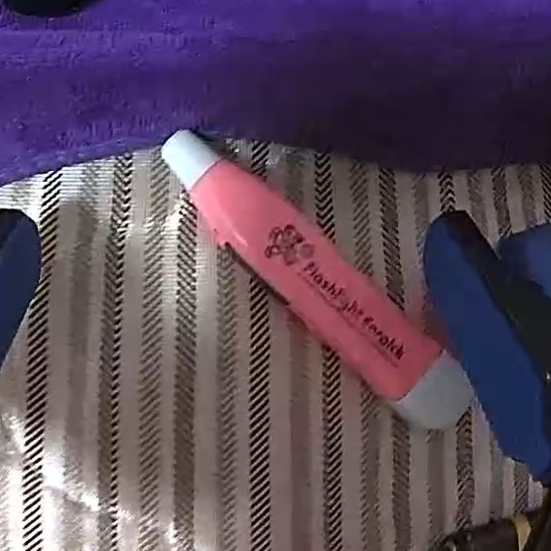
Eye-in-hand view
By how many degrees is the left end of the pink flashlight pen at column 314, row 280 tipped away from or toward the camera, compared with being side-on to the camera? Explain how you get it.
Ends: left column 172, row 136; right column 460, row 417
Axis, right to left (right, down, forward): x=-0.70, y=-0.71, z=-0.03
Result: 5° toward
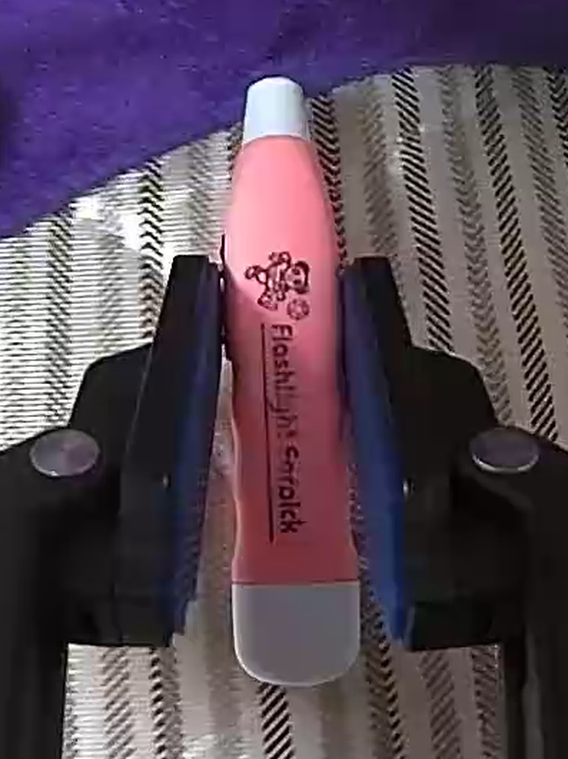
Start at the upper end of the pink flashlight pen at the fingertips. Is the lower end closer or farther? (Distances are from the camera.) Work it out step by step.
Ends: lower column 302, row 687; upper column 269, row 79
Axis, upper to lower (right, down, forward): x=0.05, y=0.99, z=-0.14
Result: closer
